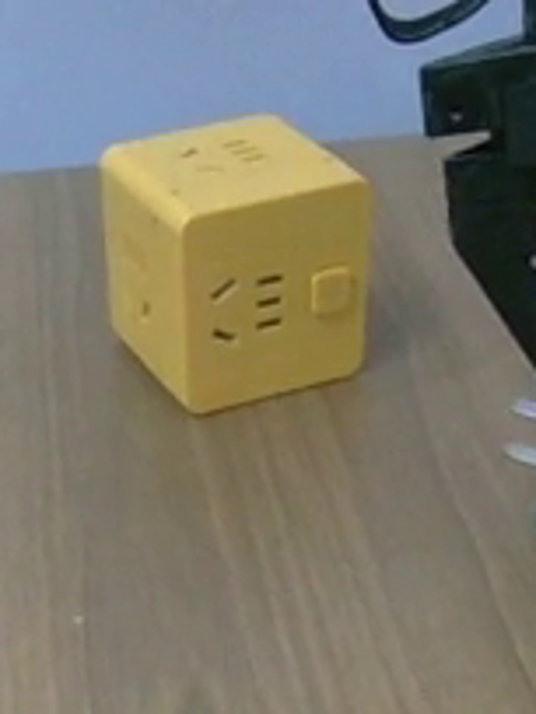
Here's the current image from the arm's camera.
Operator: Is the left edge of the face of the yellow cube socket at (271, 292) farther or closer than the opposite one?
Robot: Closer.
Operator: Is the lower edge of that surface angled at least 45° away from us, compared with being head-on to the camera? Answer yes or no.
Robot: No.
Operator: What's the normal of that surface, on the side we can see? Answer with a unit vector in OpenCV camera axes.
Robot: x=0.41, y=0.41, z=-0.82
